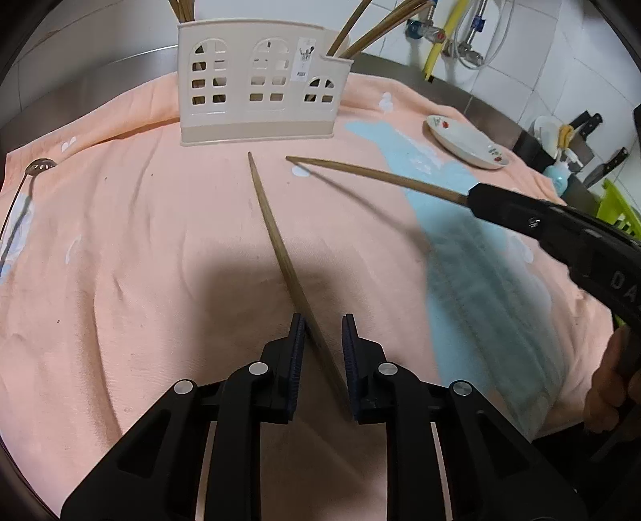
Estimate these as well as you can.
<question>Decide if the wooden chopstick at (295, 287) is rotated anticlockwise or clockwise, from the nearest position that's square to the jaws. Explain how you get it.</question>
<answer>Ends: upper (246, 153); lower (352, 418)
Axis, lower to upper (right, down, forward): x=-0.38, y=-0.77, z=0.51
Fingers: x=0.00, y=-0.27, z=0.96
Result: anticlockwise</answer>
